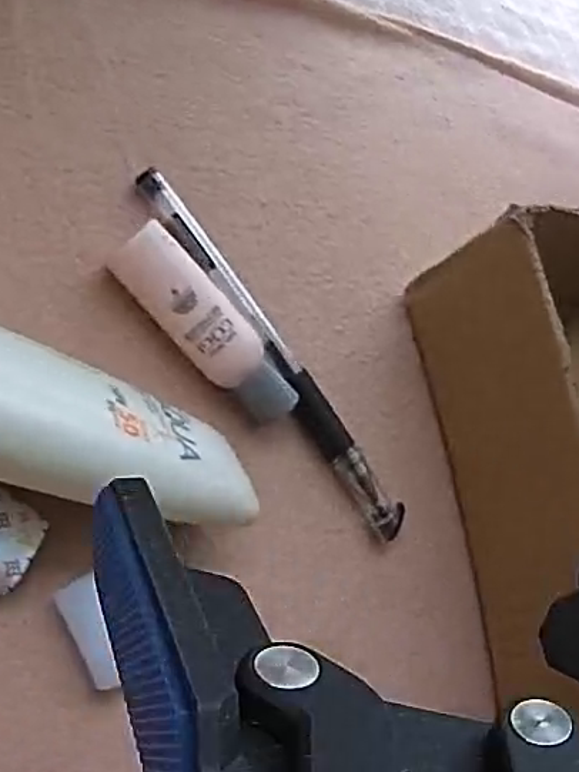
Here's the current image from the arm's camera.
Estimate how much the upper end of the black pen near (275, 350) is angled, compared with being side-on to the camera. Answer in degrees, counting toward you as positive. 5
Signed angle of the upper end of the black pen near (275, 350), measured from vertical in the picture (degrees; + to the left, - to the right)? 34
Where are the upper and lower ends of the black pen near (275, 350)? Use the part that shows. (145, 169) and (397, 536)
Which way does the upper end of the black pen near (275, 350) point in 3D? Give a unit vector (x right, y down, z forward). x=-0.57, y=-0.81, z=-0.13
